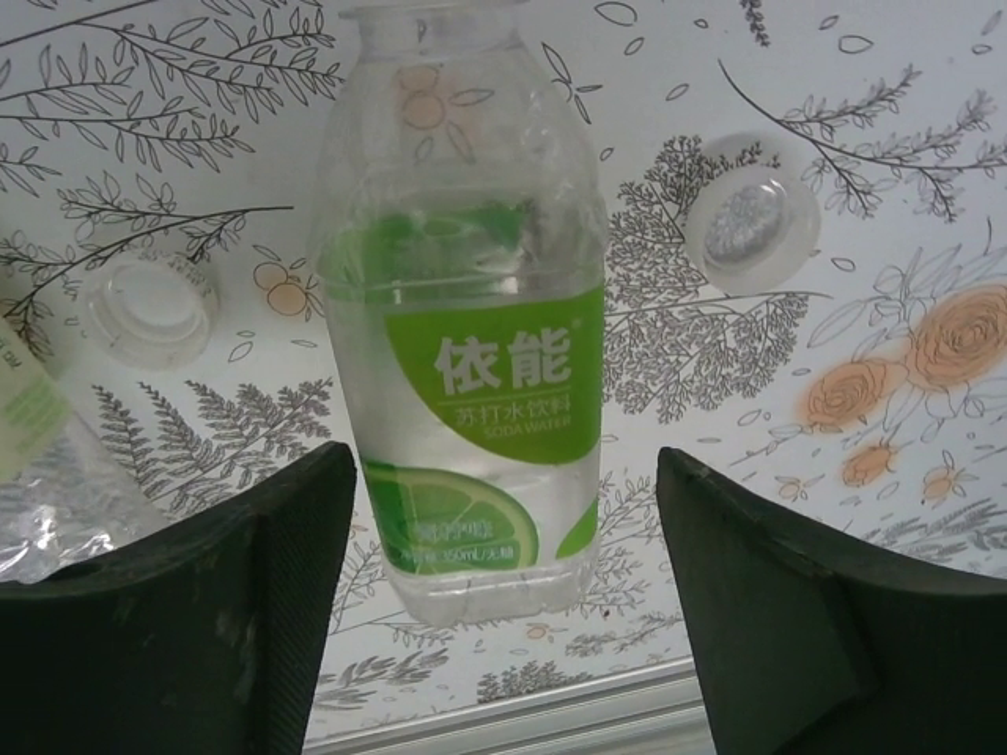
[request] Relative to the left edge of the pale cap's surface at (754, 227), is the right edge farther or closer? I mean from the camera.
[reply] farther
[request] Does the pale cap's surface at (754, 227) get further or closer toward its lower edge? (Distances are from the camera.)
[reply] further
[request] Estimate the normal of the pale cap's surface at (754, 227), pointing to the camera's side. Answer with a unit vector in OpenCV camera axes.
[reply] x=0.14, y=0.53, z=-0.83
